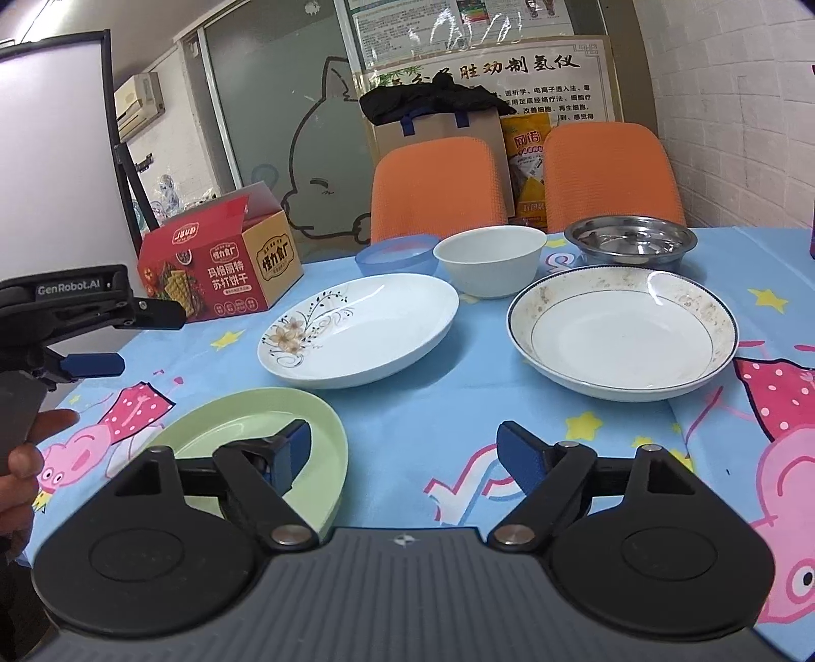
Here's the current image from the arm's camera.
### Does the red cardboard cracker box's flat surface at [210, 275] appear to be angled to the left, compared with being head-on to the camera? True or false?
true

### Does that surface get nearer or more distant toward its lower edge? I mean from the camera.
more distant

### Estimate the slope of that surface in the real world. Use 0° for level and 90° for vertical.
88°

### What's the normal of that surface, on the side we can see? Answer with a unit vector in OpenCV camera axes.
[-0.16, 0.49, -0.86]

